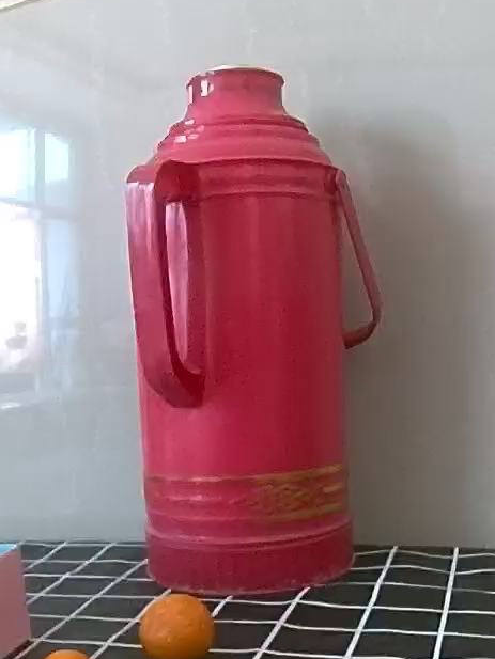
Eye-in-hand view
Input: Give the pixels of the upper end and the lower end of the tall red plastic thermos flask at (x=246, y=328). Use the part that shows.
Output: (x=255, y=67) and (x=244, y=593)
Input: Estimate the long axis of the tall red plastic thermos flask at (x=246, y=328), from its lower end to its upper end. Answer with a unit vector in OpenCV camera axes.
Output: x=0.01, y=-1.00, z=0.00
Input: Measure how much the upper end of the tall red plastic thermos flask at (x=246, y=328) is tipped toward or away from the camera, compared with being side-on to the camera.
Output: 0°
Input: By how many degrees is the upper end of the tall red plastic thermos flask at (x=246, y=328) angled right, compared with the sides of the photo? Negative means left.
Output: 1
